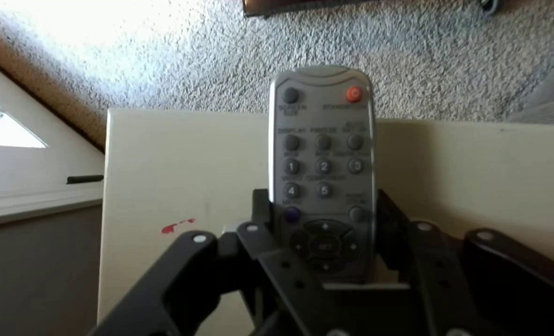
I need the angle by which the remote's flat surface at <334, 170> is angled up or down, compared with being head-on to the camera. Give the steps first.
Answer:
Normal (right, down, forward): (-0.01, -0.03, -1.00)
Result: 2° up
